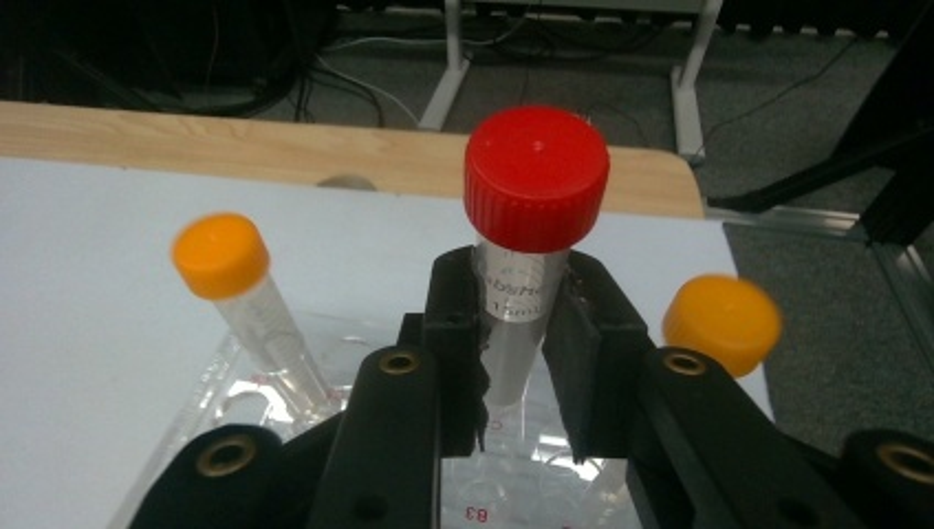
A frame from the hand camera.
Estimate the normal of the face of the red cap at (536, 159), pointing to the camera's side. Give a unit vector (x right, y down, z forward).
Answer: (0.03, -0.49, -0.87)
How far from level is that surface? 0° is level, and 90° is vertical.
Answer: 12°
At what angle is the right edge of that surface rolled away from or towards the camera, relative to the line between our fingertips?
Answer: 1° away from the camera
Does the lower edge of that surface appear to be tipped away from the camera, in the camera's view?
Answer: no
